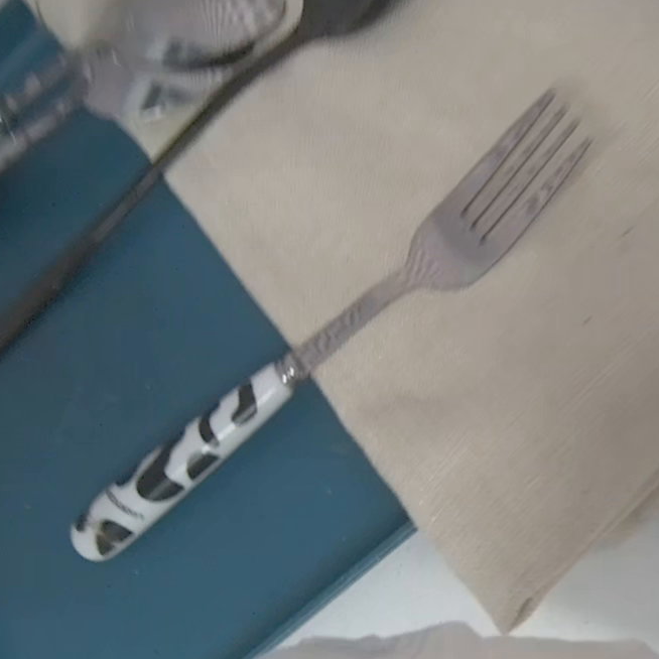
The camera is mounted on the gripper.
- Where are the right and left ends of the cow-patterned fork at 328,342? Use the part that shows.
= 586,134 and 75,549
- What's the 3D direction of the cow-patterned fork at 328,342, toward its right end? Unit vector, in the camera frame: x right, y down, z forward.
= (0.79, -0.60, -0.09)
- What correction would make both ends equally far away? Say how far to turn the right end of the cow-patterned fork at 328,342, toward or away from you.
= turn it away from me by 7°
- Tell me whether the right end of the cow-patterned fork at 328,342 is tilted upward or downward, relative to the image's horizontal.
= upward
